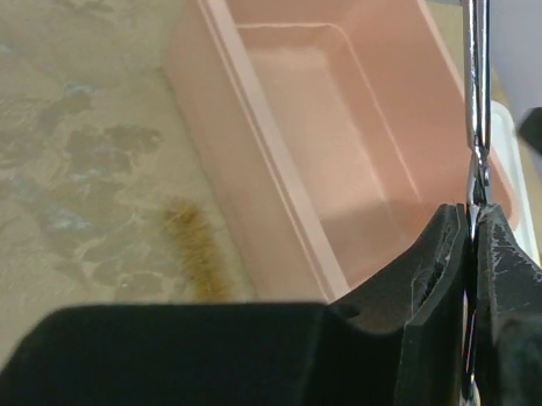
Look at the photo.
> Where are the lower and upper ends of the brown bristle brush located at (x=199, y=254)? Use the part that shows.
(x=218, y=305) and (x=180, y=203)
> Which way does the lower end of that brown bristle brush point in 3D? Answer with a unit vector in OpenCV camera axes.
(0.35, 0.92, -0.14)
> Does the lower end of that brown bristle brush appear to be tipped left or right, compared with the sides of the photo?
Right
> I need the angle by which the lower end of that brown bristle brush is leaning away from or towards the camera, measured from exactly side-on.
Towards the camera by 6 degrees
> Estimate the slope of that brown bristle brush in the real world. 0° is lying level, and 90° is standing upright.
0 degrees
